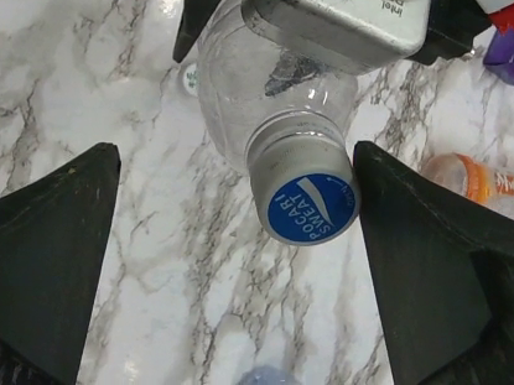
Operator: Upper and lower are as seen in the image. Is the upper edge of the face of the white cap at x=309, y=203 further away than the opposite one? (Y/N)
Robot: N
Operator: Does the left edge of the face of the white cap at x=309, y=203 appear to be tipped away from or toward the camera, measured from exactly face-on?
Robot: toward the camera
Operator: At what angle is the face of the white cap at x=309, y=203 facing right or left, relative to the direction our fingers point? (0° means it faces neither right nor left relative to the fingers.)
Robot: 4° right
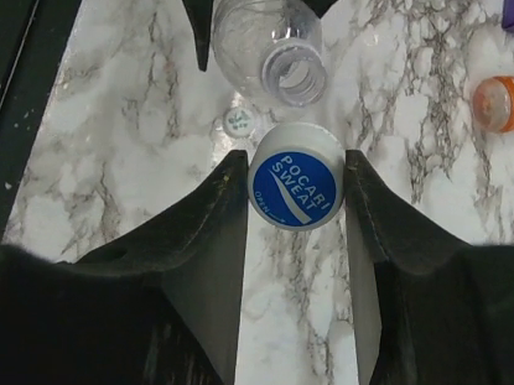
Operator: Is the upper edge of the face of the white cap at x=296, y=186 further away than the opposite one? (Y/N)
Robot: N
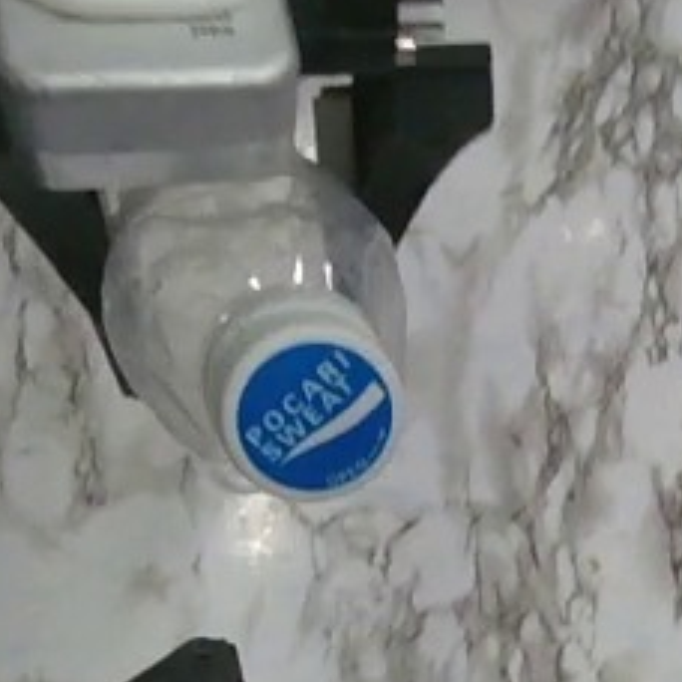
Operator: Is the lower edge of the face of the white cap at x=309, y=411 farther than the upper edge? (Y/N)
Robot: Y
